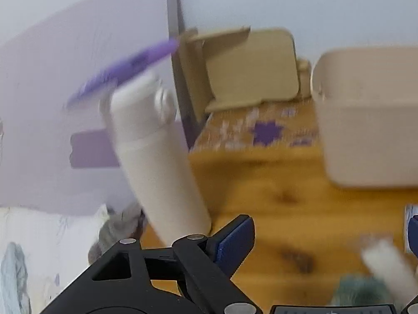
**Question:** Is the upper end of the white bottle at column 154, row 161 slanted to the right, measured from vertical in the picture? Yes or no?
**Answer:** no

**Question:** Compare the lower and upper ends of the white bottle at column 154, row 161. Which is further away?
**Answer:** lower

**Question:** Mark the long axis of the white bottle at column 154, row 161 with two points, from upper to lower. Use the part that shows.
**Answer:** column 128, row 77 and column 190, row 242

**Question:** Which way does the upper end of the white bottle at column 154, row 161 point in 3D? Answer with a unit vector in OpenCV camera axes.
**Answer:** x=-0.24, y=-0.82, z=-0.52

